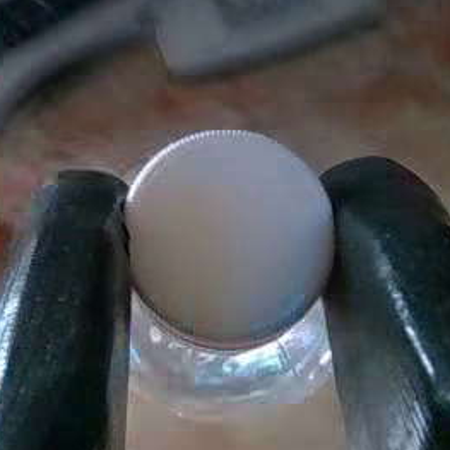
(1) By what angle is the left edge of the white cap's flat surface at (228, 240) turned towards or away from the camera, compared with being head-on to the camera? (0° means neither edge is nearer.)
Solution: Towards by 1°
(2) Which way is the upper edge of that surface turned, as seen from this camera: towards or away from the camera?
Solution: Away
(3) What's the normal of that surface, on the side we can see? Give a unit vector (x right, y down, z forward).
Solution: x=0.01, y=-0.27, z=-0.96
